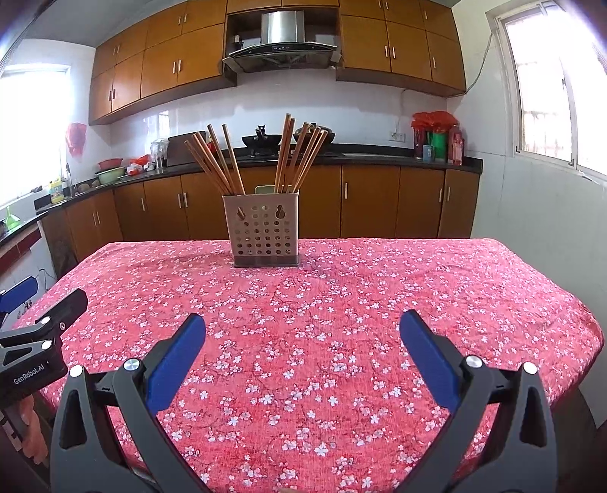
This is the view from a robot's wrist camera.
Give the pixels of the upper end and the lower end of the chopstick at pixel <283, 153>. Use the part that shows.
<291, 114> and <276, 193>

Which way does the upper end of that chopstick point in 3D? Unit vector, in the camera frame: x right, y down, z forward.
x=0.21, y=-0.66, z=-0.72

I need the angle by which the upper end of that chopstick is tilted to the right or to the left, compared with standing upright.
12° right

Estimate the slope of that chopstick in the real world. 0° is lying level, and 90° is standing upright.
64°

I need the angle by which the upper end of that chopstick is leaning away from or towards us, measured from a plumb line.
24° towards

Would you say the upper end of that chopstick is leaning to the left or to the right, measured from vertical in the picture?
right

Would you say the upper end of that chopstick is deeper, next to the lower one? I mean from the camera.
no

